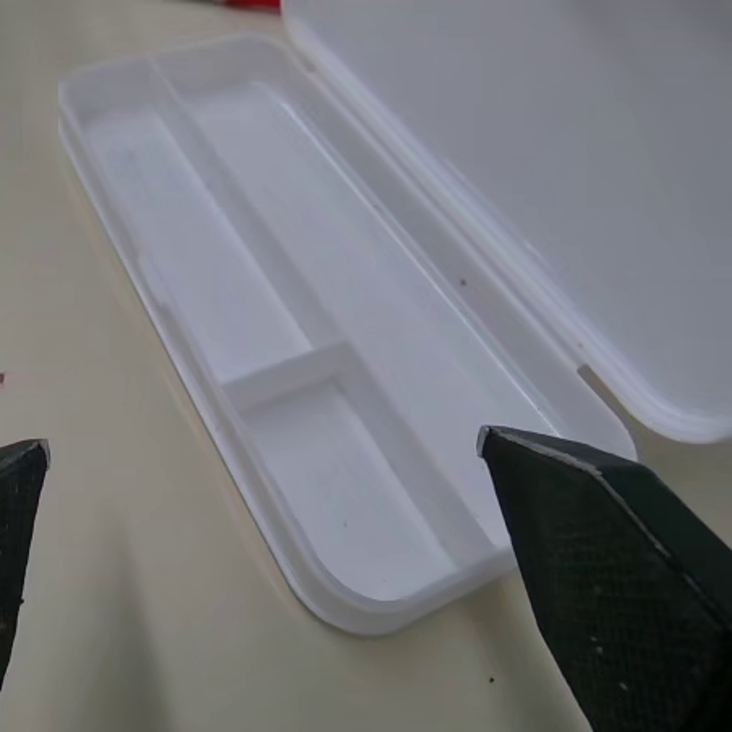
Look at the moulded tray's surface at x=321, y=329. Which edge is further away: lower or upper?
Upper.

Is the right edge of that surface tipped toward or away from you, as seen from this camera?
Away.

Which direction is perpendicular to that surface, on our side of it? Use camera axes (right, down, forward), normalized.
[0.28, -0.58, -0.77]

